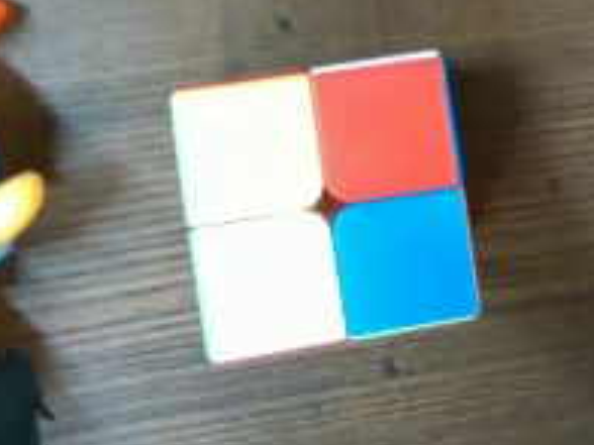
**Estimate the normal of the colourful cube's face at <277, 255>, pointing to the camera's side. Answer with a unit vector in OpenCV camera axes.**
(-0.07, 0.11, -0.99)

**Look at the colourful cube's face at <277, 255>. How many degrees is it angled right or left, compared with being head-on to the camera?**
5° left

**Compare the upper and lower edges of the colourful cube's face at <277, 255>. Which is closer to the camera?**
Upper

